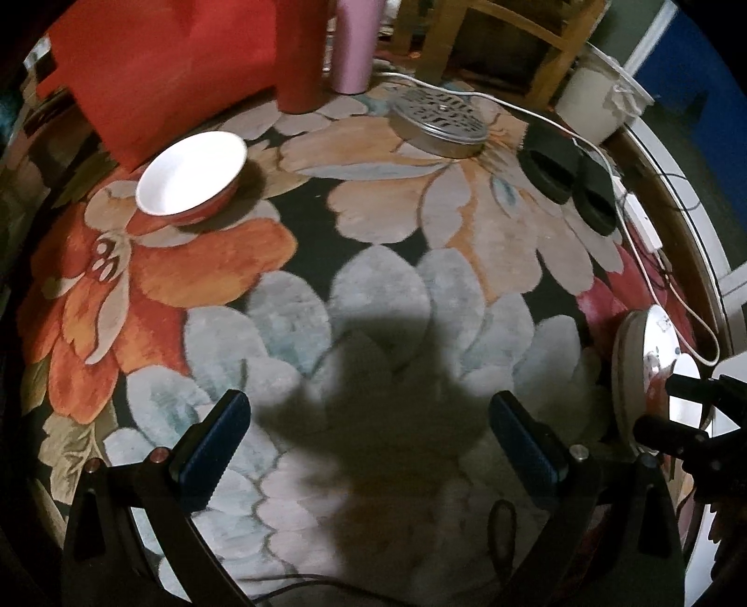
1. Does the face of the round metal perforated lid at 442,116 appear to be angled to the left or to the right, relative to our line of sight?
To the right
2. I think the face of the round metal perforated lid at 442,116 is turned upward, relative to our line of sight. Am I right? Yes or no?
Yes
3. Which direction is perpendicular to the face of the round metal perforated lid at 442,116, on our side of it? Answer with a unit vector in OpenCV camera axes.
x=0.16, y=-0.38, z=-0.91
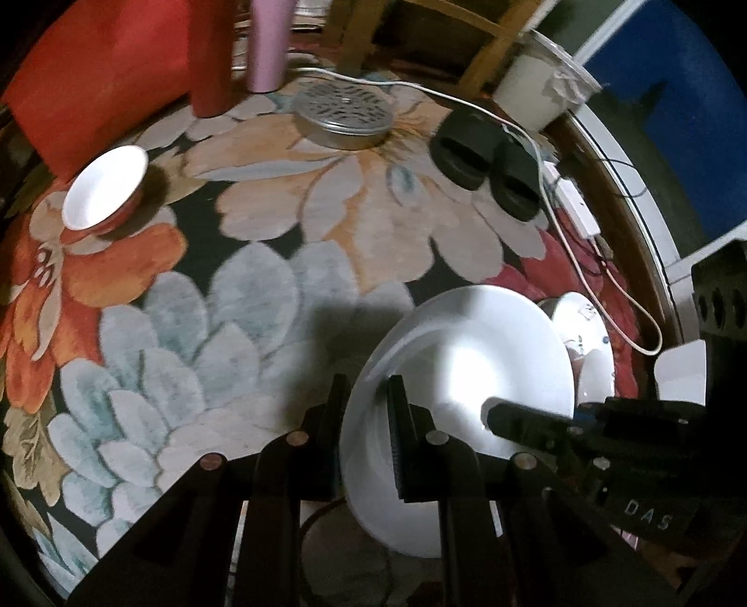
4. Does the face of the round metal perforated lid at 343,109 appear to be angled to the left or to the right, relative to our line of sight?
To the right
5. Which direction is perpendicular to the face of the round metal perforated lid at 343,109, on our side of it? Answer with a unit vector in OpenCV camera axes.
x=0.29, y=-0.34, z=-0.89
